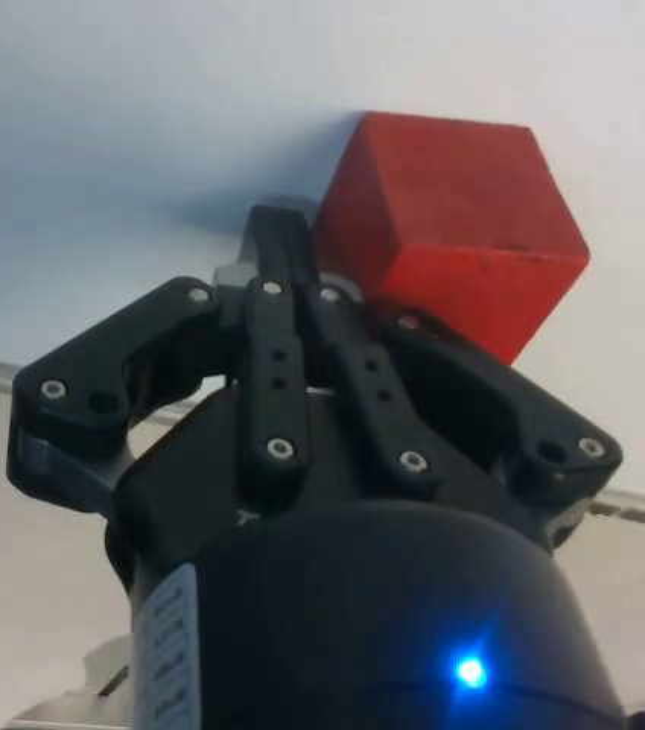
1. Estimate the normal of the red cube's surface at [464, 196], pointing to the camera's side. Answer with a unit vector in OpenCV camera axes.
(0.20, -0.80, -0.56)
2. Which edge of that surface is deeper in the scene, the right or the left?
right
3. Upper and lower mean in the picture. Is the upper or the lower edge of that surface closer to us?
lower
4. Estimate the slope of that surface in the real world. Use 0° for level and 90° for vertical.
74°
